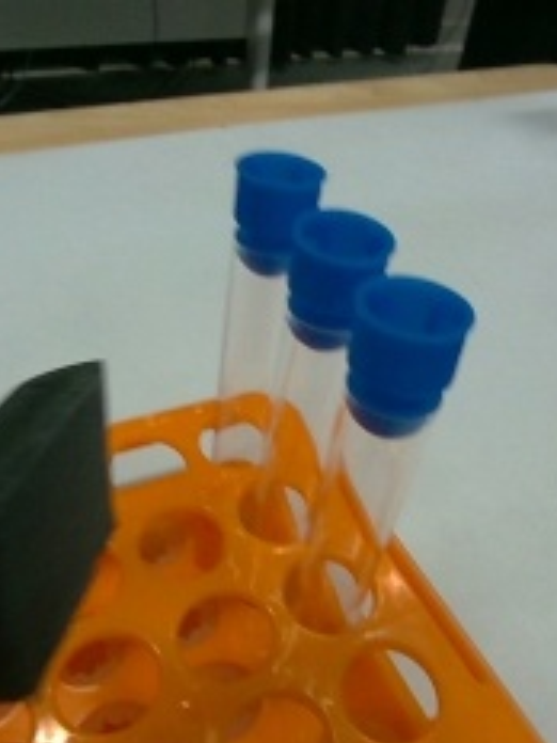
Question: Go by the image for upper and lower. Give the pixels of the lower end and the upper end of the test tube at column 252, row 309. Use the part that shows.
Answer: column 224, row 461 and column 281, row 152

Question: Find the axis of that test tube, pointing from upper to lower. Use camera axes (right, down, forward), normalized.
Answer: x=-0.17, y=0.73, z=0.67

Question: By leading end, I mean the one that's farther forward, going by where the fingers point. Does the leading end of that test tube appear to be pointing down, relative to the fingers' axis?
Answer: Yes.

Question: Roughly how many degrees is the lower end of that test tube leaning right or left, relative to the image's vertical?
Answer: Left by 11 degrees.

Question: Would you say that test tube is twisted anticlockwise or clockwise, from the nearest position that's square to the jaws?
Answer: Clockwise.

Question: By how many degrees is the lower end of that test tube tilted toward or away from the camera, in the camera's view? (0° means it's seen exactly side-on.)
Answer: Away from the camera by 39 degrees.

